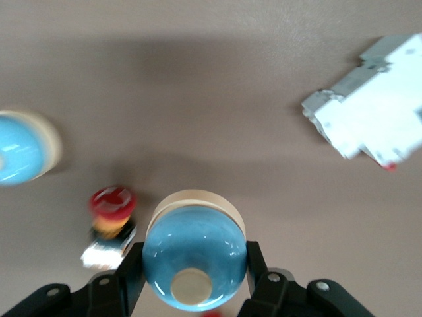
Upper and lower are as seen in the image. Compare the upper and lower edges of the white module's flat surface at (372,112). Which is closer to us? upper
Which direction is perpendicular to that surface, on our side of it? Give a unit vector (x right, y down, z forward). x=-0.06, y=0.40, z=-0.91
